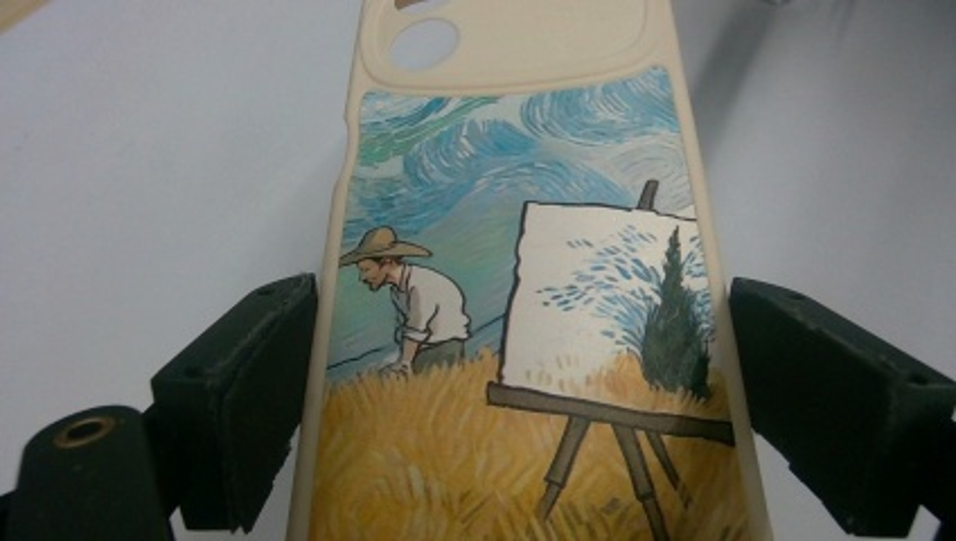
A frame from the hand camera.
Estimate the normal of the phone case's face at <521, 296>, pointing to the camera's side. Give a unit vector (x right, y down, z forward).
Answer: [-0.08, -0.38, -0.92]
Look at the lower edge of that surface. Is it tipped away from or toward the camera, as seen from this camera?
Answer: toward the camera
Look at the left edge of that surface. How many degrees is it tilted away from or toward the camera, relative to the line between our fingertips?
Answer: away from the camera by 4°
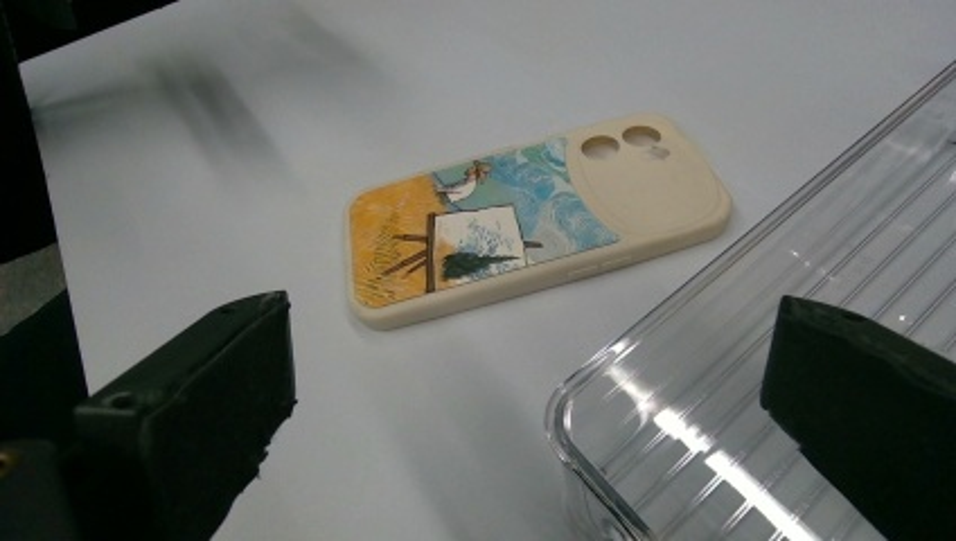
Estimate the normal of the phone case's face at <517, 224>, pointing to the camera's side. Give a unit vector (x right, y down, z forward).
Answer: [-0.15, -0.57, -0.81]
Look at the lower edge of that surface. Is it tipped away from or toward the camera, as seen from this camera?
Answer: toward the camera
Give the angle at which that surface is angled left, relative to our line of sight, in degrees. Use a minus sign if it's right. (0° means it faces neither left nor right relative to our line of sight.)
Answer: 7
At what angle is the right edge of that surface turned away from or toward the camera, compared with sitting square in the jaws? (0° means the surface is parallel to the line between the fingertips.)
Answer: toward the camera by 9°
